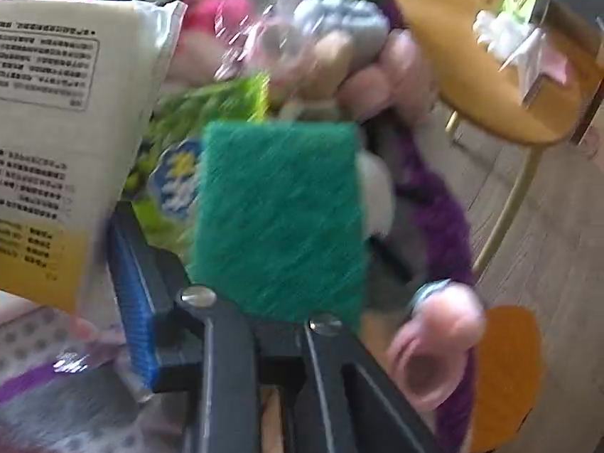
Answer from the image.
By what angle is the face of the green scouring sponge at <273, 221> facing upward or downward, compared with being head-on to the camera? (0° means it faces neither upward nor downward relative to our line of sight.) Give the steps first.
Normal (right, down, forward): (0.19, -0.39, -0.90)
Result: up by 24°
